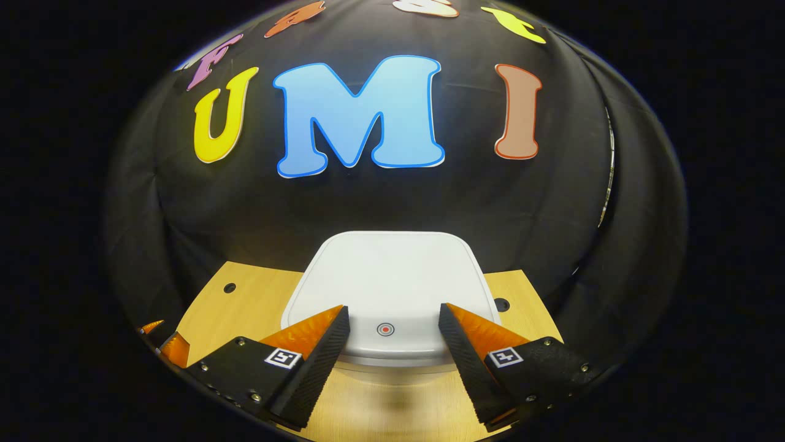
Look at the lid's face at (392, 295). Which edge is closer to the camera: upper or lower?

Lower

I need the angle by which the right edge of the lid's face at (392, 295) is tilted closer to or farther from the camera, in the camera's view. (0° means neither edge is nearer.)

Closer by 3°

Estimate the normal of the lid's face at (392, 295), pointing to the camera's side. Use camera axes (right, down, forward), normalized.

[-0.04, -0.88, -0.47]

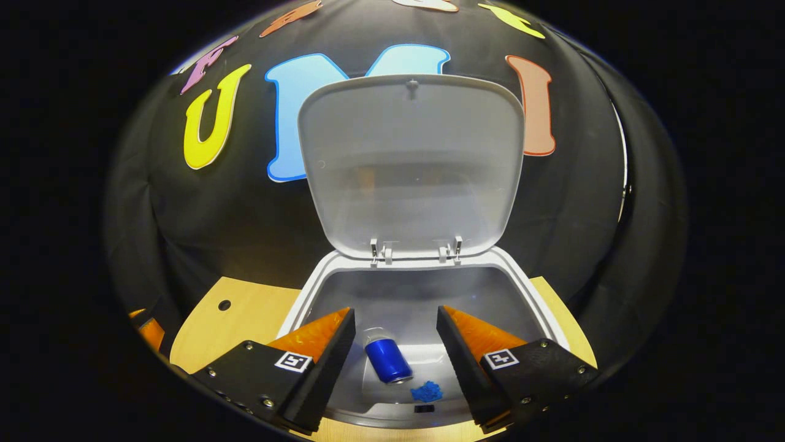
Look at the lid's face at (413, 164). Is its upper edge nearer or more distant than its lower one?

Nearer

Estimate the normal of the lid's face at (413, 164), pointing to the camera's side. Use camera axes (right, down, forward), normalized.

[-0.06, 0.53, -0.84]

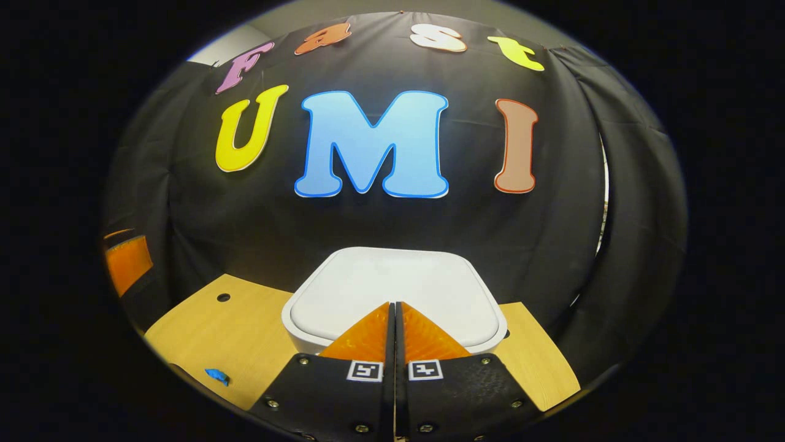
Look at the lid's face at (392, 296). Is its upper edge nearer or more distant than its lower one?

More distant

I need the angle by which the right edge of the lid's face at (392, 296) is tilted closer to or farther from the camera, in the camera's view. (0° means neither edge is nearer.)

Farther by 4°

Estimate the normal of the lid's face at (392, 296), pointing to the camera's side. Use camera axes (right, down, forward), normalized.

[0.04, -0.95, -0.29]

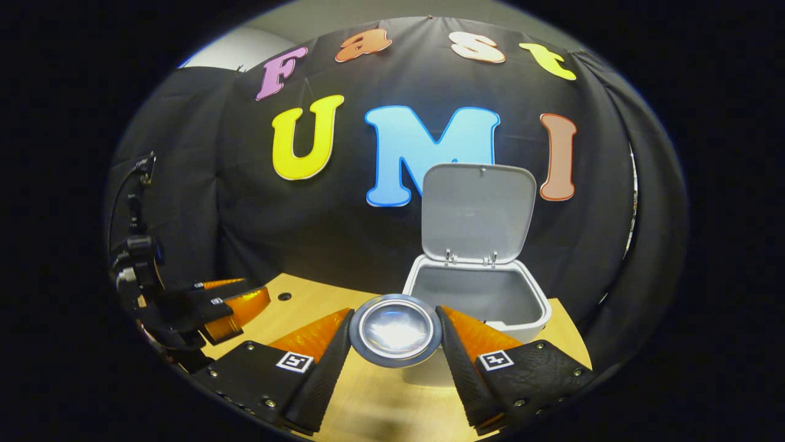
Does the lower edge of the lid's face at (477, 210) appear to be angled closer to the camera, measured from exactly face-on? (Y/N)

N

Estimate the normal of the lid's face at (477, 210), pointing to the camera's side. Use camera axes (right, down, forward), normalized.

[-0.28, 0.38, -0.88]

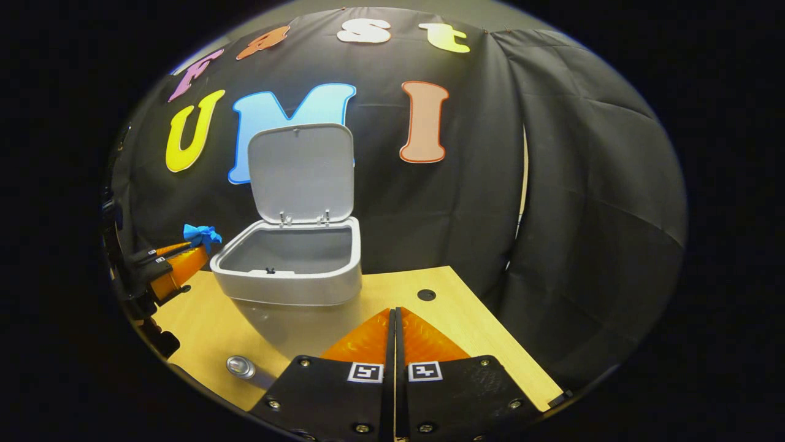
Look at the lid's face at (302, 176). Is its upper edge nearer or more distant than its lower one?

Nearer

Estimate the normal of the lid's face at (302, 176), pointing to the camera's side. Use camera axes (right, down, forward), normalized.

[0.16, 0.45, -0.88]

